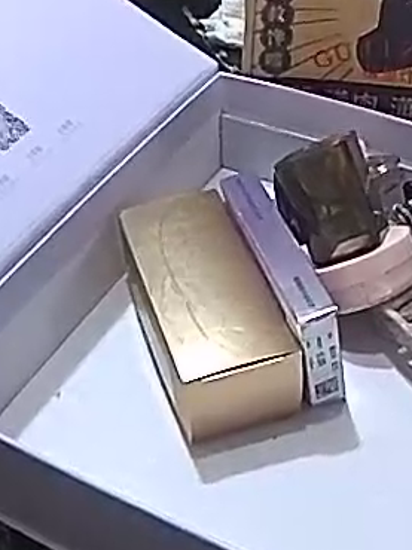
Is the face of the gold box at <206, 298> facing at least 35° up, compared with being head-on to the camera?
yep
